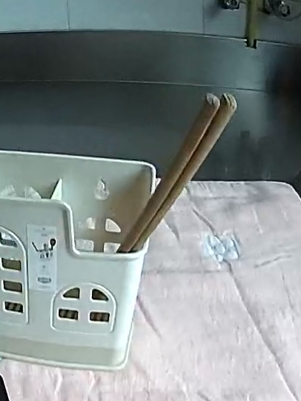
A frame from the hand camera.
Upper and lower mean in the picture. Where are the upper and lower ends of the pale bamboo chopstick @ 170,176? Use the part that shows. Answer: 215,96 and 120,253
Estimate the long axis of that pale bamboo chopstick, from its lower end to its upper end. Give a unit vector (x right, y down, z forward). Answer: (0.36, -0.54, -0.76)
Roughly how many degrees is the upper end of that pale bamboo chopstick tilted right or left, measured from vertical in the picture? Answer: right by 31 deg
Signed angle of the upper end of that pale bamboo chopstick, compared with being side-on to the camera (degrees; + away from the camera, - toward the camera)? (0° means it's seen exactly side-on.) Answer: -48
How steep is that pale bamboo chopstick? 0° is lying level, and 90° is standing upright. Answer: 62 deg
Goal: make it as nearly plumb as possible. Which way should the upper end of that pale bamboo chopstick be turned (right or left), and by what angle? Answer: turn it left by 19 deg
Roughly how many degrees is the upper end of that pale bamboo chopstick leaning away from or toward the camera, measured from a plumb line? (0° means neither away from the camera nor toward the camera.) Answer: toward the camera by 22 deg
